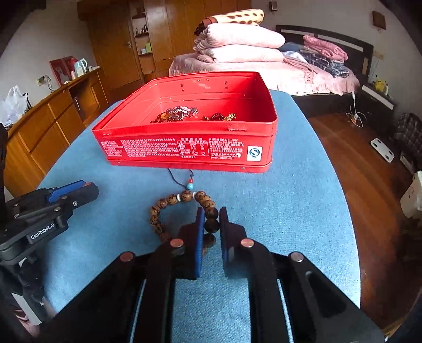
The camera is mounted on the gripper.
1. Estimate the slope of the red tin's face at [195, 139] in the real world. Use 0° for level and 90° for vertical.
90 deg
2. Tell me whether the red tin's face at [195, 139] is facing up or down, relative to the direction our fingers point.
Down
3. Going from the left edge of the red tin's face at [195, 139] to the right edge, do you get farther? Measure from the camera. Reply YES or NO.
NO
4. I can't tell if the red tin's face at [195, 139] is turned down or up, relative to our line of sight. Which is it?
Down
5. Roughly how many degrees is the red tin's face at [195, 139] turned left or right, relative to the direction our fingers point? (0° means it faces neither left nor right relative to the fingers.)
Left by 11 deg
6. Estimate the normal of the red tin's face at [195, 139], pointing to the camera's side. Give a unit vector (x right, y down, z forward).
(-0.16, 0.73, -0.67)
